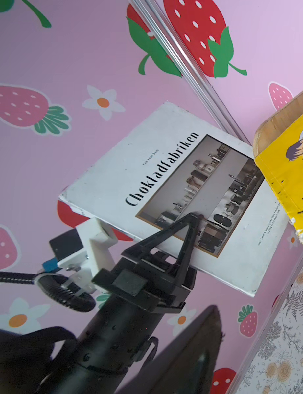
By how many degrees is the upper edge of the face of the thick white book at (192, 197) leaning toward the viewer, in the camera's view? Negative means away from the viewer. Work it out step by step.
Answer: Normal (right, down, forward): (-0.28, -0.42, -0.87)
Result: -25
